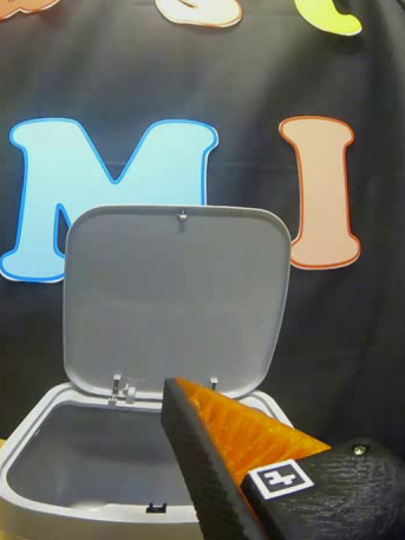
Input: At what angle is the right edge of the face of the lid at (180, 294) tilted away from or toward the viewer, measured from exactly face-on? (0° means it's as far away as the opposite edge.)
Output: 6 degrees away.
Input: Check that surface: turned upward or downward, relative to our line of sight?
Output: Down.
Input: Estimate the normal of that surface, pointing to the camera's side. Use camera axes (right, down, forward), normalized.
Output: (0.16, 0.19, -0.97)
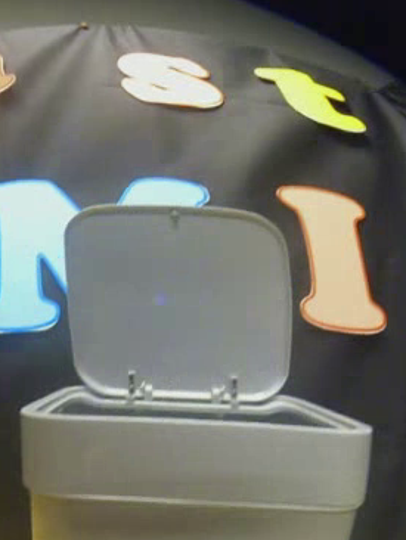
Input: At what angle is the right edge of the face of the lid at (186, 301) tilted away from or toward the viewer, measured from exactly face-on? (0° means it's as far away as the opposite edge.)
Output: 7 degrees away.
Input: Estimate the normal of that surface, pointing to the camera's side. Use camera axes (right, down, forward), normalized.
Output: (0.16, -0.14, -0.98)
